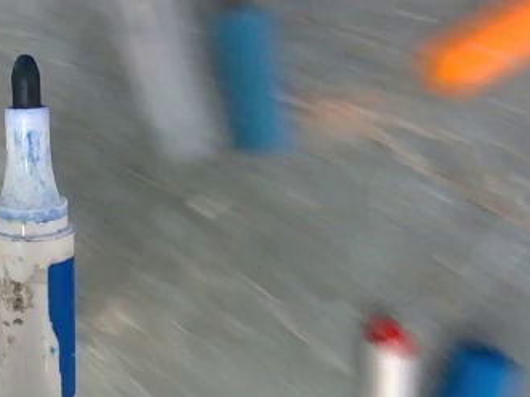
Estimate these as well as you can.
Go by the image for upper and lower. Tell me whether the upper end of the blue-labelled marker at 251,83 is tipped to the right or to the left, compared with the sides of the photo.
to the left

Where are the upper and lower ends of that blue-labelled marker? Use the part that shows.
237,6 and 265,156

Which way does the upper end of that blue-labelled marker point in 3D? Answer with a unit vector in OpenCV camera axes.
(-0.21, -0.95, -0.24)

